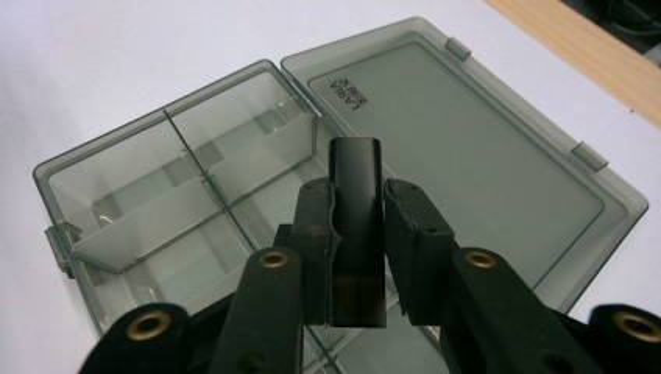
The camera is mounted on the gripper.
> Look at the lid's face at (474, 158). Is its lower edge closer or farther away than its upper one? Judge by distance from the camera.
Closer
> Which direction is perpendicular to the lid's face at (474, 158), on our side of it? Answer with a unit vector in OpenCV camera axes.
[0.05, -0.44, -0.90]
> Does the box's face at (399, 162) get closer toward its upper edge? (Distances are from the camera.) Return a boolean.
False
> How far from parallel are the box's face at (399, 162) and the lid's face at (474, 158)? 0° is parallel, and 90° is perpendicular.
0 deg
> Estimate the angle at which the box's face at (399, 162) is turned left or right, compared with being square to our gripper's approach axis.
Right by 3 deg
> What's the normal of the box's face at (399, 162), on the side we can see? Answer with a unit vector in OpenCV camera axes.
[0.04, -0.43, -0.90]
